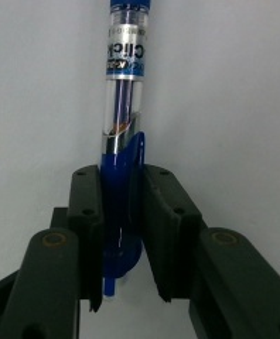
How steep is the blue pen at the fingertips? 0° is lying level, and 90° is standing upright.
4 degrees
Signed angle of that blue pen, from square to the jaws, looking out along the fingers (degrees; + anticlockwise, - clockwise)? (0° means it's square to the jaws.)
0
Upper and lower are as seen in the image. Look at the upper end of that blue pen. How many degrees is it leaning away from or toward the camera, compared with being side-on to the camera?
12 degrees toward
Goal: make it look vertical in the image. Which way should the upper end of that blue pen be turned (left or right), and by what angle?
turn it 1 degree left
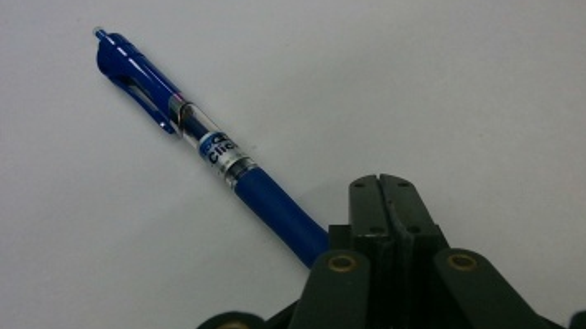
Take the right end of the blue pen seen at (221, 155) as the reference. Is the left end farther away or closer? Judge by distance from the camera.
farther away
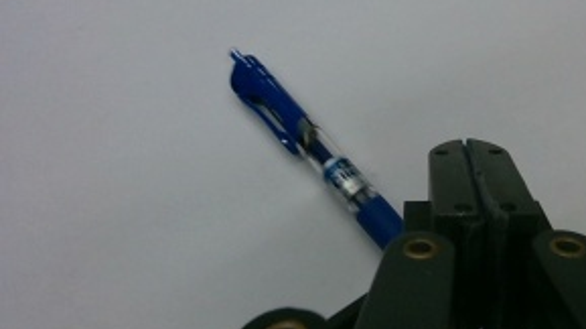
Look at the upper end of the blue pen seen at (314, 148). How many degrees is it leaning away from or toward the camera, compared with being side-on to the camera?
38 degrees away
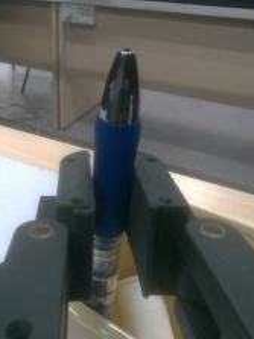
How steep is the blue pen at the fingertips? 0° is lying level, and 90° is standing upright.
80 degrees
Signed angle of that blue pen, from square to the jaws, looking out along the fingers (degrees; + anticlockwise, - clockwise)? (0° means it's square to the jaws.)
-2
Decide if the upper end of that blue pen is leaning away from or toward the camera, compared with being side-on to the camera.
toward
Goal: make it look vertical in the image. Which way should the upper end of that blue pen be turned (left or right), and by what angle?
turn it 5 degrees left
